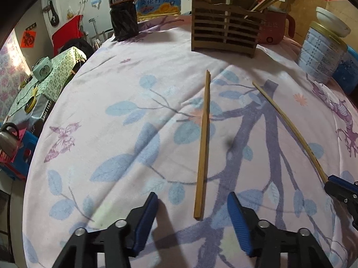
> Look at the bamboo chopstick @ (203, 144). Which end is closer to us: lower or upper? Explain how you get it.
Ends: upper (208, 70); lower (197, 219)
Axis, lower to upper (right, down, forward): [0.14, -0.81, 0.56]
Result: lower
